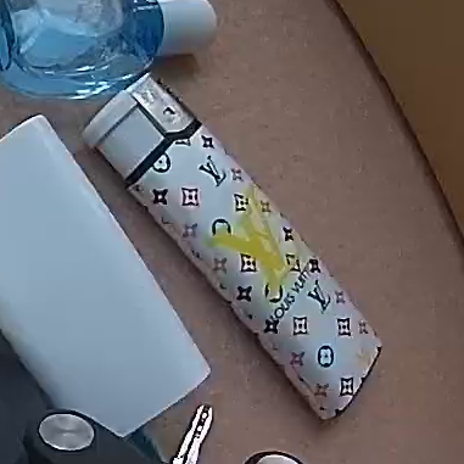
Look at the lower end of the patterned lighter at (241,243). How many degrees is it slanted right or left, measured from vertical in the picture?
Right by 39 deg
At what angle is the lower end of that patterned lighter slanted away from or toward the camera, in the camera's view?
Away from the camera by 9 deg
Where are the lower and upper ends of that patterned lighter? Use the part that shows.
(356,397) and (113,96)
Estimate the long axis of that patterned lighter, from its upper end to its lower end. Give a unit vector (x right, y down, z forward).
[0.66, 0.74, 0.13]
